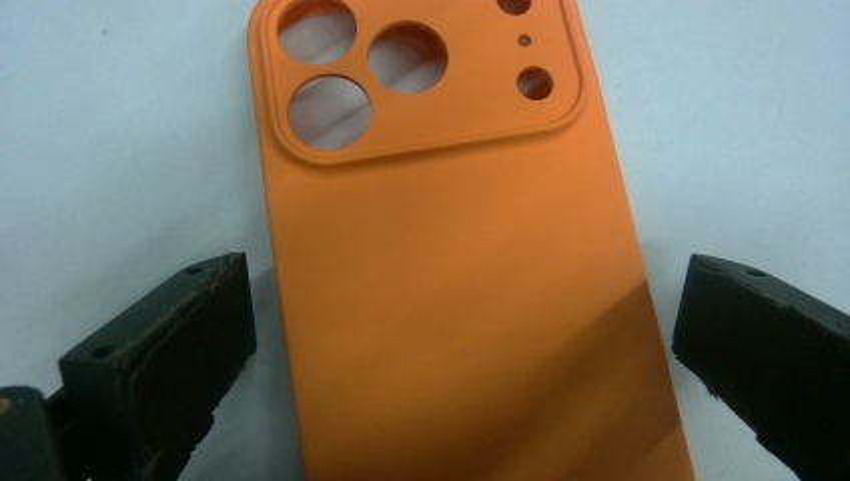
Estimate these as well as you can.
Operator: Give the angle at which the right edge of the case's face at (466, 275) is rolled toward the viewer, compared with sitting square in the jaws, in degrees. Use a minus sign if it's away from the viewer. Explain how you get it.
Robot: Normal (right, down, forward): (0.05, -0.13, -0.99)
Line between the fingertips: (1.00, 0.00, 0.00)
Result: -3
